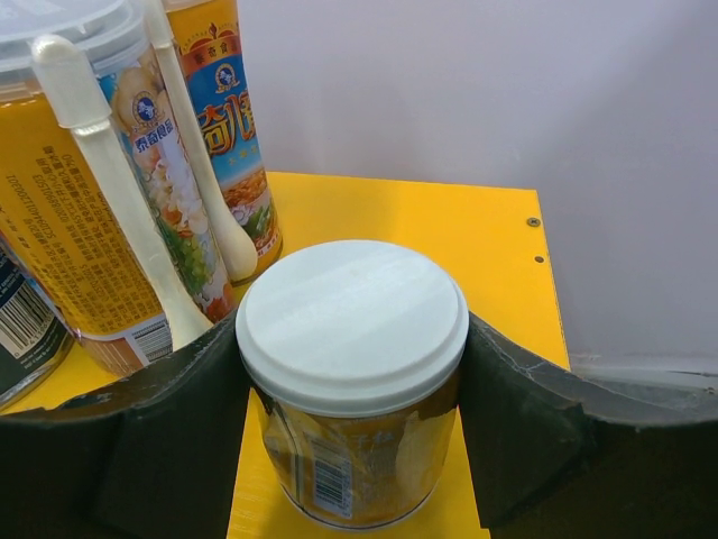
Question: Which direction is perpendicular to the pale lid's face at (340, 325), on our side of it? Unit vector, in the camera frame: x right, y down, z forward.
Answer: (0.00, -0.78, -0.62)

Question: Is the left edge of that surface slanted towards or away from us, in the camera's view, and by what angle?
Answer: Away from us by 3°.

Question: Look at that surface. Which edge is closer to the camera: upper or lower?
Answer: The lower edge.

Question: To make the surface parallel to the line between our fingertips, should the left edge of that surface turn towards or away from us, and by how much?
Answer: 0°.

